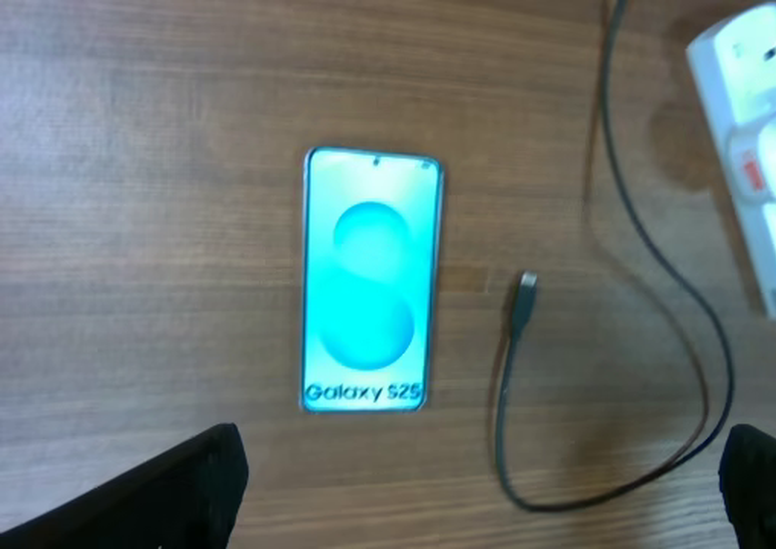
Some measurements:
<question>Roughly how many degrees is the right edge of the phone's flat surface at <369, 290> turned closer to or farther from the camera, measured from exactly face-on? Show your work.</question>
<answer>Normal (right, down, forward): x=0.03, y=0.18, z=-0.98
Result: 0°</answer>
